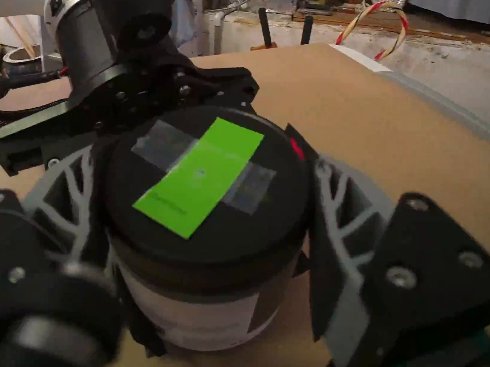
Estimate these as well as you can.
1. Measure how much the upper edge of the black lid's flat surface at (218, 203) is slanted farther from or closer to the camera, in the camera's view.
Farther by 36°
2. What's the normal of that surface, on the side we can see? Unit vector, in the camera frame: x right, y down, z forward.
(0.05, -0.63, -0.77)
